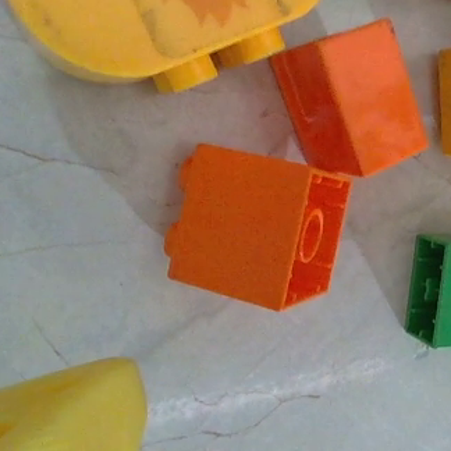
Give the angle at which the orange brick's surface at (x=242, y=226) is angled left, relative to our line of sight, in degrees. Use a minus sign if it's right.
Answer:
28
